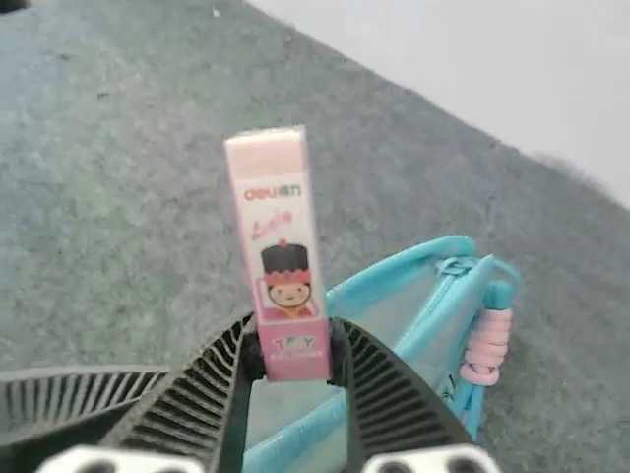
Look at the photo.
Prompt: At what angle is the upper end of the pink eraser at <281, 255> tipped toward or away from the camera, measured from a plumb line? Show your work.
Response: Ends: upper <260, 130>; lower <303, 383>
Axis, lower to upper (right, down, forward): [-0.13, -0.95, -0.29]
Up: [0.03, -0.59, -0.81]
Result: 37 degrees away from the camera.

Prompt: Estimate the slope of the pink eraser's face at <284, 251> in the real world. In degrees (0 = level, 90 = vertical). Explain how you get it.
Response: Normal (right, down, forward): [0.07, 0.28, -0.96]
Up: [0.03, -0.59, -0.81]
Result: 52 degrees.

